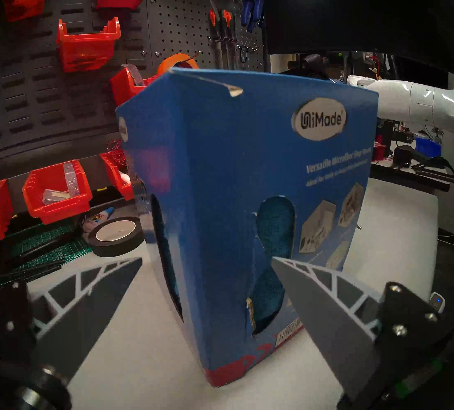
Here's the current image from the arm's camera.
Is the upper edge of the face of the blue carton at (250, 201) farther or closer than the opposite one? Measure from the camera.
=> Closer.
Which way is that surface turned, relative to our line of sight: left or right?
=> Right.
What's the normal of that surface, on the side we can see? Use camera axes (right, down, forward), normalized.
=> (0.57, 0.31, -0.77)
